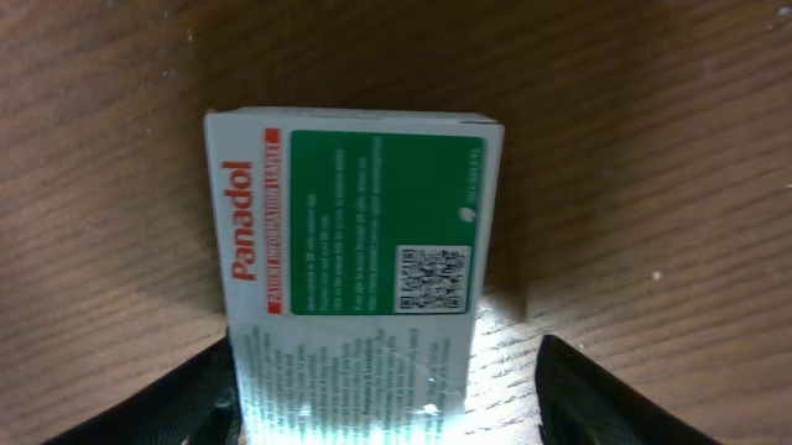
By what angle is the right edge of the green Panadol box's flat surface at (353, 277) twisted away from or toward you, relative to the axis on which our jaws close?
2 deg away
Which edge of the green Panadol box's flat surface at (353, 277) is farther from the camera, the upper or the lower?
lower
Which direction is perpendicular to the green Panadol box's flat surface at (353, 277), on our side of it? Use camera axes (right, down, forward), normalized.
[0.04, 0.32, -0.95]
